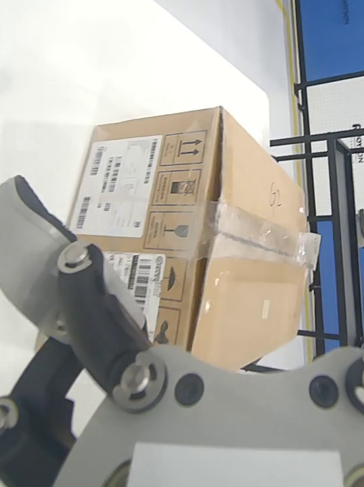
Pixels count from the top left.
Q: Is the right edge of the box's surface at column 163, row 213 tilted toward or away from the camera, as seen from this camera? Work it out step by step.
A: Normal (right, down, forward): (-0.56, -0.14, -0.82)
Result: Toward.
